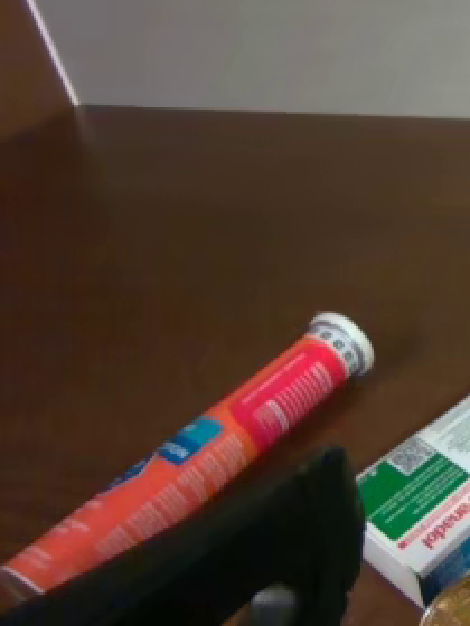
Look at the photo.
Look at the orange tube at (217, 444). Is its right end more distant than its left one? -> yep
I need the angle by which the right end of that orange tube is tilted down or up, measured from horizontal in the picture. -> 38 degrees up
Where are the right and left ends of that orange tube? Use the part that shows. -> (359, 331) and (22, 595)
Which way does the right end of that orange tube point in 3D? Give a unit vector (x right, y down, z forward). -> (0.73, -0.55, 0.41)
